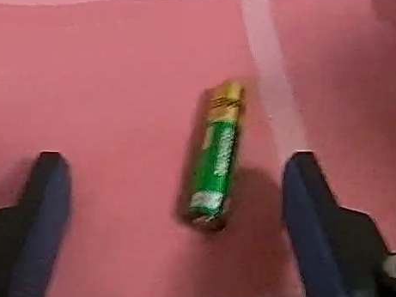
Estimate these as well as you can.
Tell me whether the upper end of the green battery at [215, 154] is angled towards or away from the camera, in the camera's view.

away

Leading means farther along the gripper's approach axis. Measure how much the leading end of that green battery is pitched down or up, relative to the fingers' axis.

32 deg up

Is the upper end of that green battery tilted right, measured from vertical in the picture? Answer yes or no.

yes

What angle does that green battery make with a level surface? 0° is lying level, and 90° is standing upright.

2 deg

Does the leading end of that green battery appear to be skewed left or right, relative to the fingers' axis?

right

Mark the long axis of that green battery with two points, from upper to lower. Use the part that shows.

[230, 80] and [199, 229]

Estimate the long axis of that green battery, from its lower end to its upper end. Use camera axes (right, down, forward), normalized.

[0.19, -0.84, 0.51]

